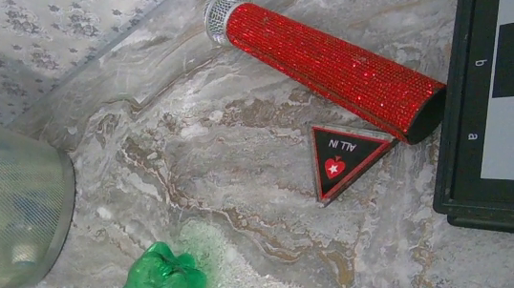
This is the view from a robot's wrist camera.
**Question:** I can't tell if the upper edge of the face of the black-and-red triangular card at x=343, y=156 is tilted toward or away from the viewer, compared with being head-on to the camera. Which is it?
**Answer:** away

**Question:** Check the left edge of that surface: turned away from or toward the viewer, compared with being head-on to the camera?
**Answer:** away

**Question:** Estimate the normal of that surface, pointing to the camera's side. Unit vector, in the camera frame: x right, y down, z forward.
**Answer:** x=-0.57, y=-0.30, z=-0.77

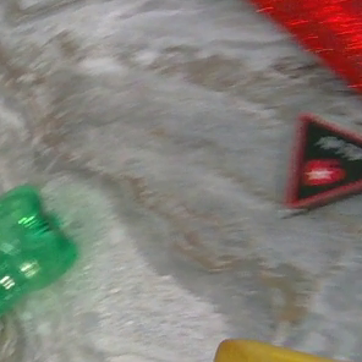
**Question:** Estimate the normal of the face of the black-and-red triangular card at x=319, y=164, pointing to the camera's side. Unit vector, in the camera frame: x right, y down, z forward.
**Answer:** x=-0.19, y=-0.42, z=-0.89

